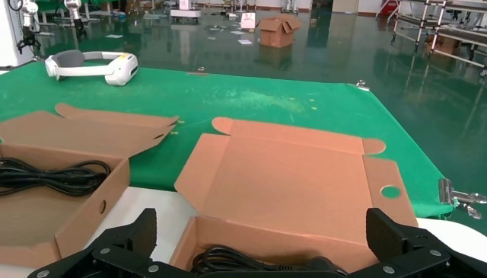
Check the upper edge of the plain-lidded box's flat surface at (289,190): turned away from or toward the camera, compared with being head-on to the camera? Away.
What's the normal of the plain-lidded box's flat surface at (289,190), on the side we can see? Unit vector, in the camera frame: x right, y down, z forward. [0.05, -0.82, -0.57]
